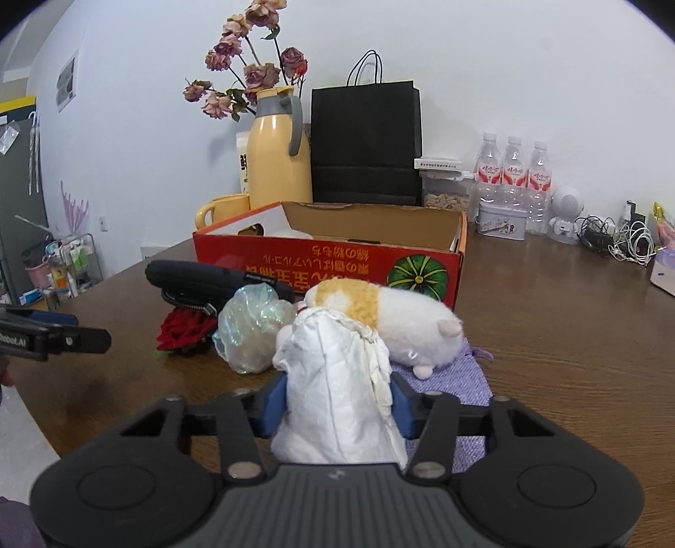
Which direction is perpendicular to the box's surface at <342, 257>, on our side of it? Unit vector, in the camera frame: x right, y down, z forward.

[-0.37, 0.40, -0.84]

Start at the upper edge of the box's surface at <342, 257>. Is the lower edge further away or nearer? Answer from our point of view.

Further away

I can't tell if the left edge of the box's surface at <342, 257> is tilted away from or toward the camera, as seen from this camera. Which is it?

Away from the camera

